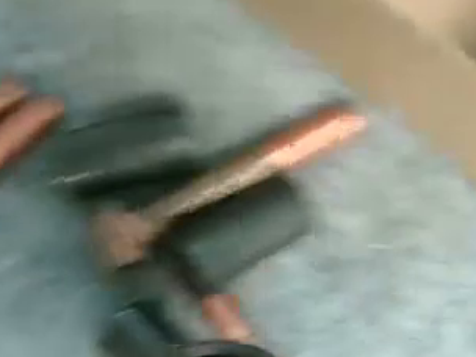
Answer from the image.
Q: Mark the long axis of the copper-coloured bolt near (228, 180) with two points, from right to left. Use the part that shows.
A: (361, 111) and (98, 248)
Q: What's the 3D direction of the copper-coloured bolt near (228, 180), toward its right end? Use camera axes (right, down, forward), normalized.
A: x=0.87, y=-0.45, z=0.21
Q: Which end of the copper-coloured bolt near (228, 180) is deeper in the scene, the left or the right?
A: the right end
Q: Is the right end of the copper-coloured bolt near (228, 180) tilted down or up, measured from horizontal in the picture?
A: up
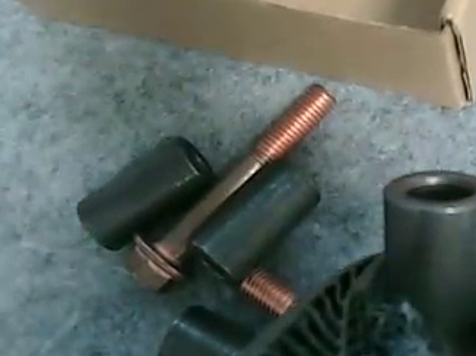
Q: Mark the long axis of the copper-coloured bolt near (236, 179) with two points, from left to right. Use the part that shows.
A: (134, 278) and (327, 90)
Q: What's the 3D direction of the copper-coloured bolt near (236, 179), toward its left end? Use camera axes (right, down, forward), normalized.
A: x=-0.69, y=0.72, z=-0.05
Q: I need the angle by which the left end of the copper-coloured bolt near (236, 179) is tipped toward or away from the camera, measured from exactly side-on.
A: toward the camera by 3 degrees
